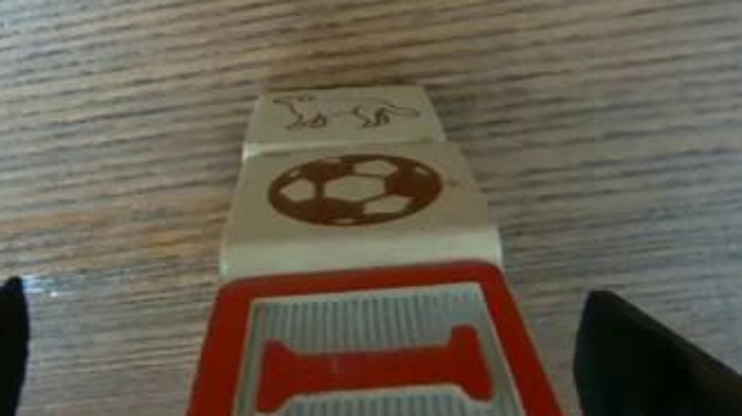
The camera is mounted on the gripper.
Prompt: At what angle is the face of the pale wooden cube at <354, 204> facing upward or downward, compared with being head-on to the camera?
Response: up by 62°

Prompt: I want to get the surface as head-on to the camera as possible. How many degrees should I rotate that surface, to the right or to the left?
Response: turn it right by 4°

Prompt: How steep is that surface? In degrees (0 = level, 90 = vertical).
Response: 88°

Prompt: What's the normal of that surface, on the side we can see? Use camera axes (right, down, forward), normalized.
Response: [-0.03, -0.88, -0.48]

